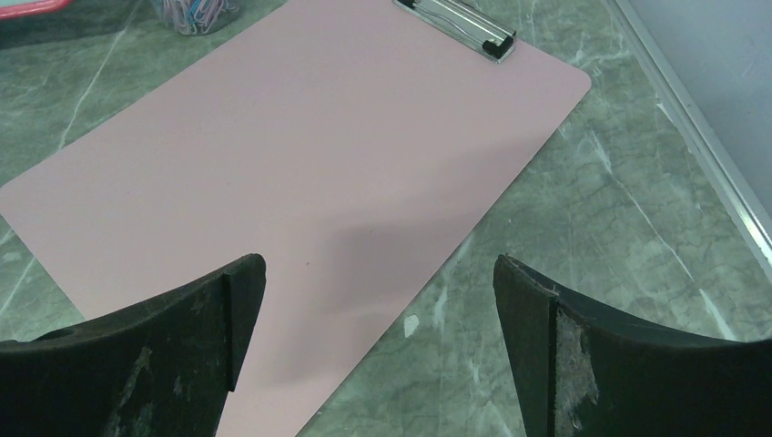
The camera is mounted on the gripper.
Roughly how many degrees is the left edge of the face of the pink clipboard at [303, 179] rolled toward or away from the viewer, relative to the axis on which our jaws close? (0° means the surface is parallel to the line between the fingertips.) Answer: toward by 1°
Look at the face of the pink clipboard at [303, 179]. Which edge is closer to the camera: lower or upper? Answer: lower
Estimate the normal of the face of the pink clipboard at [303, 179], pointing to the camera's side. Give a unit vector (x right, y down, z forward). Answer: (0.00, -0.44, -0.90)
